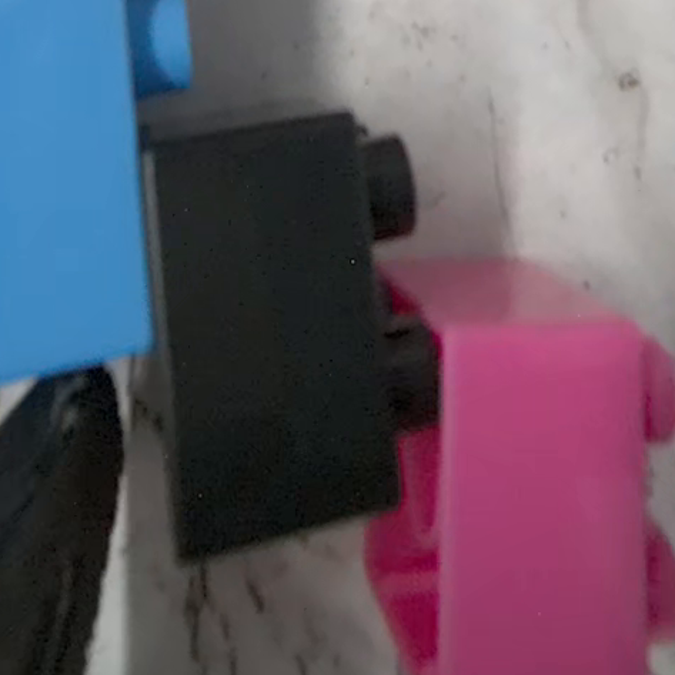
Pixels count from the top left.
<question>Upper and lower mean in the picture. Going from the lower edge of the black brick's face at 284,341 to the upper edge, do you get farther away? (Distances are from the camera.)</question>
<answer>nope</answer>
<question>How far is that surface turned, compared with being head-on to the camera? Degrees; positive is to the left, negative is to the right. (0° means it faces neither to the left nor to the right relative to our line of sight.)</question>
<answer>-8</answer>
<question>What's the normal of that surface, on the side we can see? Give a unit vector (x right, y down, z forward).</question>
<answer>(0.18, 0.25, -0.95)</answer>
